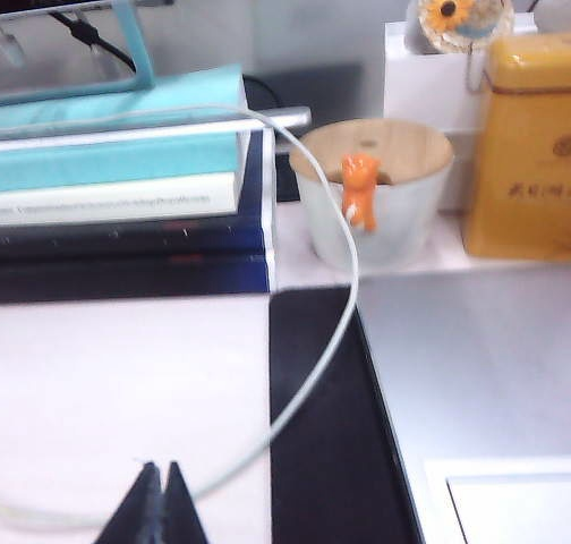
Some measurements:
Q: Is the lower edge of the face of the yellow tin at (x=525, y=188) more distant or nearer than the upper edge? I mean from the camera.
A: More distant
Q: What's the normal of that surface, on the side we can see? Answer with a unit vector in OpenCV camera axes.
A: [-0.20, 0.55, -0.81]
